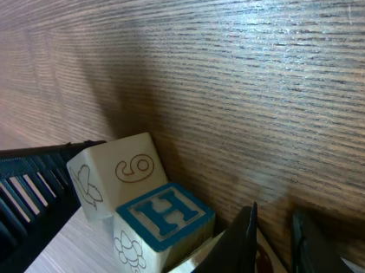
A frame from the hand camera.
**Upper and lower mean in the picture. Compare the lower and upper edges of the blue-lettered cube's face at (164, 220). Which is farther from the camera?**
upper

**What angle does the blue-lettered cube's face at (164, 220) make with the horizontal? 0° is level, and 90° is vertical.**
86°

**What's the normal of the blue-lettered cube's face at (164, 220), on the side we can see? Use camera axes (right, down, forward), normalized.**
x=0.05, y=-0.84, z=-0.55

